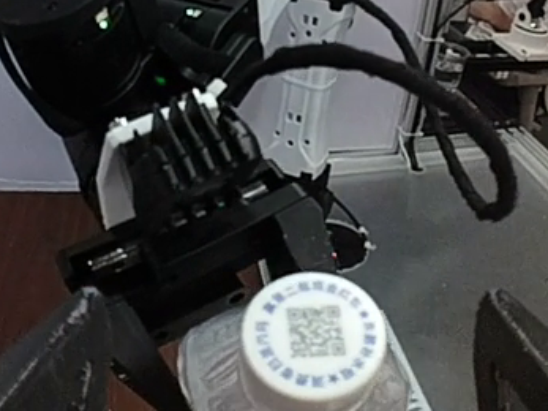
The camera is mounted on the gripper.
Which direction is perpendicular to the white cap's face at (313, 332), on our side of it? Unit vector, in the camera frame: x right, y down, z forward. [0.06, -0.55, -0.84]
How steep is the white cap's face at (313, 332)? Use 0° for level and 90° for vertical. 17 degrees
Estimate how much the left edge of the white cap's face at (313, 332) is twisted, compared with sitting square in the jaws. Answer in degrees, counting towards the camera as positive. 5
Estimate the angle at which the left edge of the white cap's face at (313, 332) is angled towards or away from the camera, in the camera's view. 7 degrees towards the camera
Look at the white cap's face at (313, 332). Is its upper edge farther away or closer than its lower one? farther away
